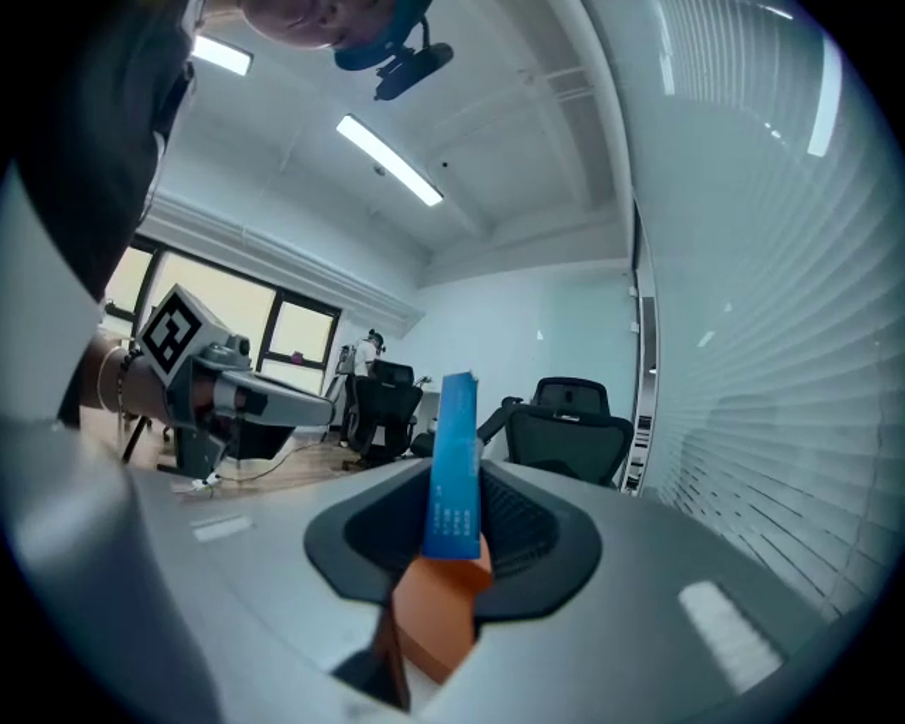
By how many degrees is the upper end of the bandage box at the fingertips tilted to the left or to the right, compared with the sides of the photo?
Right by 3°.
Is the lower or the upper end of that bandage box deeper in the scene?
Upper.
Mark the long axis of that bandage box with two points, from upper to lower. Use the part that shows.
column 461, row 372 and column 451, row 560
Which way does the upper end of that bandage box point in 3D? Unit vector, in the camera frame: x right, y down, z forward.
[0.06, -0.75, 0.66]
